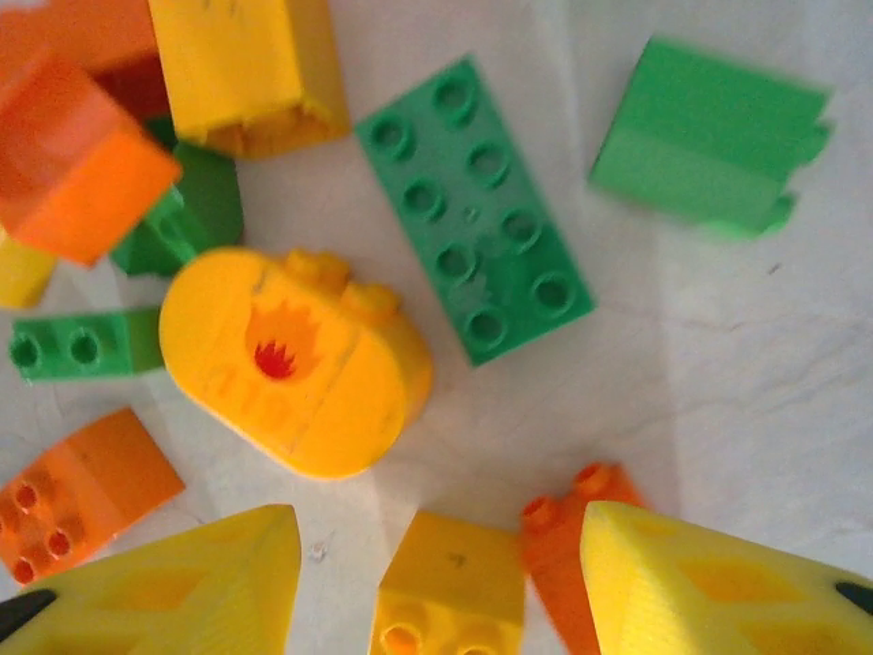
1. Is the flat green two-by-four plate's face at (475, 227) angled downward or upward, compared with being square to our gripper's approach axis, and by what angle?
up by 19°
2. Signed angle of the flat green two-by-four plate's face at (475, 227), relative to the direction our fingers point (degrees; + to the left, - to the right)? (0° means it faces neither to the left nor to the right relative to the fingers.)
12
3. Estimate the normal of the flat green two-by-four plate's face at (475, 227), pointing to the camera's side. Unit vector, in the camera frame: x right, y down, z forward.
(-0.19, 0.12, -0.97)
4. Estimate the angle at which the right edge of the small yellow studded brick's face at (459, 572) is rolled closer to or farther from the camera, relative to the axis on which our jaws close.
farther by 8°
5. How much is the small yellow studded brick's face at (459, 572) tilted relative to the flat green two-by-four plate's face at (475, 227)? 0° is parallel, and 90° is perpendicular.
90°
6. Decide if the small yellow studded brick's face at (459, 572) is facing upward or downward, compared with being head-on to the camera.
up
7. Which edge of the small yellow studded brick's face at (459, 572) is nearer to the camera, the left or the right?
left
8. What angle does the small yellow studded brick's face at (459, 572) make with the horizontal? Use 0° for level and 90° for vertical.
89°
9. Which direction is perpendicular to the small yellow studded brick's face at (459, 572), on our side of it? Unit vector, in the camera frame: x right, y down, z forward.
(0.13, -0.98, -0.14)
